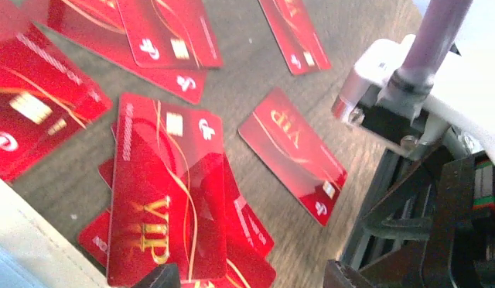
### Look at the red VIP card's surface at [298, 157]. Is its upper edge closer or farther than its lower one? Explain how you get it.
Normal (right, down, forward): (0.58, -0.33, -0.75)
Result: farther

